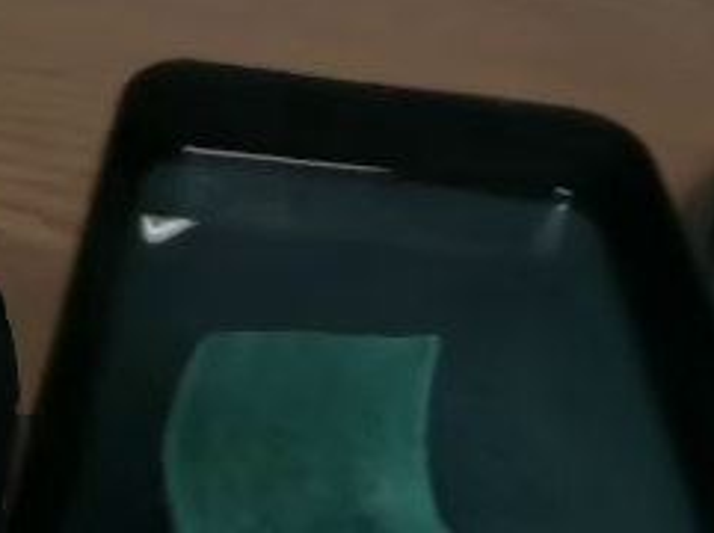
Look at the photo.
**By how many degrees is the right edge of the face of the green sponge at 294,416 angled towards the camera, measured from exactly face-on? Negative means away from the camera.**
-8

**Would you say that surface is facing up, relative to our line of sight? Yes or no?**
Yes

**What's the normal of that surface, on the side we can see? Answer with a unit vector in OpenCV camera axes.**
[0.17, -0.58, -0.80]

